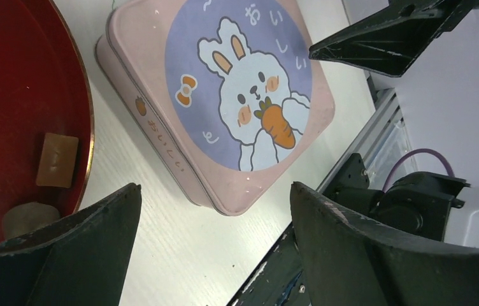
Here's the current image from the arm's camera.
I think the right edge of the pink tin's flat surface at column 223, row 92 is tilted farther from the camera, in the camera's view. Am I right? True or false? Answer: true
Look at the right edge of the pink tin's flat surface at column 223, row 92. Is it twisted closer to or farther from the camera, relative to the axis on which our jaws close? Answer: farther
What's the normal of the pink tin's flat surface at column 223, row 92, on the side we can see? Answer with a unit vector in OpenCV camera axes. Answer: x=0.62, y=0.01, z=-0.78
